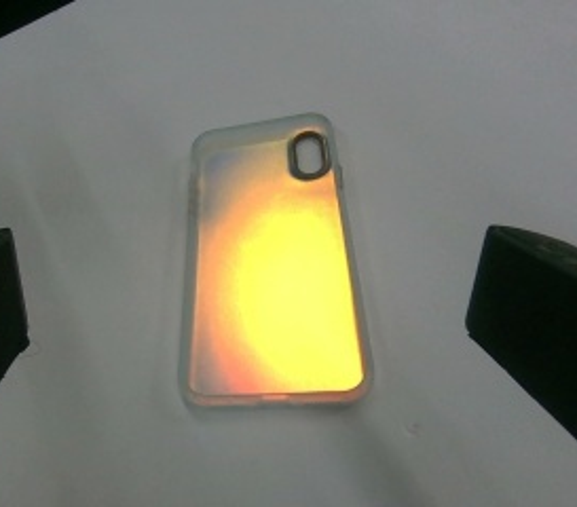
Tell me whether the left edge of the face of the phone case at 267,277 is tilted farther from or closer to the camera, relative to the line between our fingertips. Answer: Farther
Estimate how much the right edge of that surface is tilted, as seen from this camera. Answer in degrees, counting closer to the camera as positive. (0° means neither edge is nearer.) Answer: 8
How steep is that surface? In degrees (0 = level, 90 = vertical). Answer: 1 degree
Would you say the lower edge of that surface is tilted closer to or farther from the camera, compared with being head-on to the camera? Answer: Closer
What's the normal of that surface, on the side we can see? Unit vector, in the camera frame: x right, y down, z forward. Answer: [-0.08, -0.53, -0.84]
